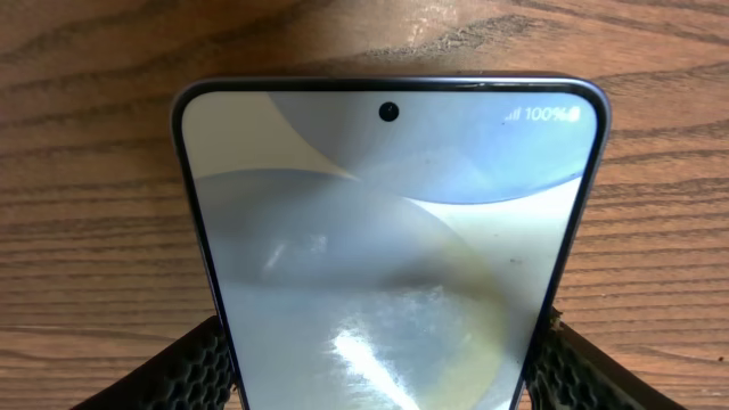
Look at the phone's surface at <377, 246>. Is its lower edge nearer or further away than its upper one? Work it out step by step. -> Normal (right, down, forward): [-0.03, 0.47, -0.88]
Result: Further away.
